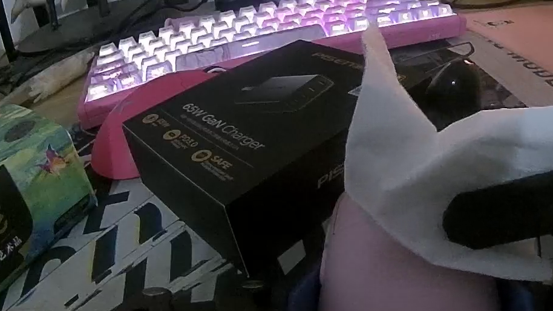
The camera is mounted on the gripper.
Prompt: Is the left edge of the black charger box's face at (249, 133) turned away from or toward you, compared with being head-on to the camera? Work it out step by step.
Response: Normal (right, down, forward): (-0.16, -0.83, -0.54)
Result: away

